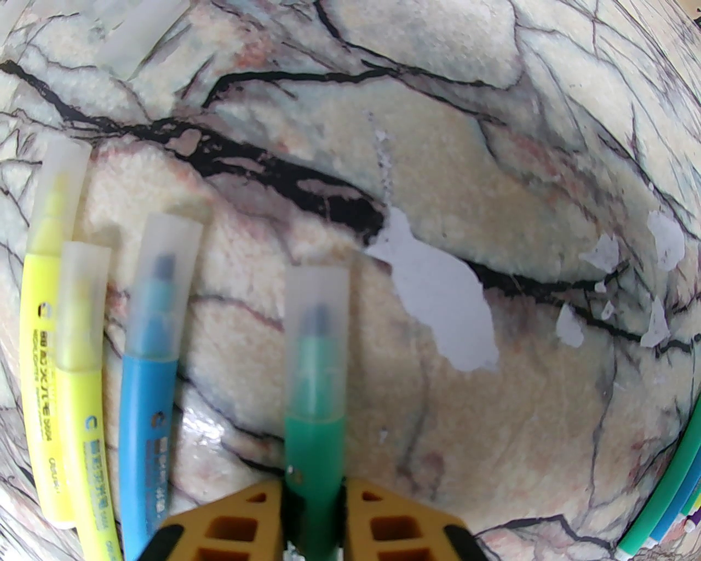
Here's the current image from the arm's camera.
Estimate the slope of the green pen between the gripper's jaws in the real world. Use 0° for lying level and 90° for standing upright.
6°
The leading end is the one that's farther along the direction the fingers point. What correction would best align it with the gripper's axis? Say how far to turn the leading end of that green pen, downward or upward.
turn it 57° downward
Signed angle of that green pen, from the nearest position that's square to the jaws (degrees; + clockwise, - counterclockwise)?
1
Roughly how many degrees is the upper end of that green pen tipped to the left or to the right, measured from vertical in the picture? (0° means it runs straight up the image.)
1° to the right
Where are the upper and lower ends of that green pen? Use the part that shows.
x=317, y=266 and x=314, y=560
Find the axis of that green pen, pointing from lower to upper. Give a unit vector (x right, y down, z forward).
(0.00, -0.99, 0.11)
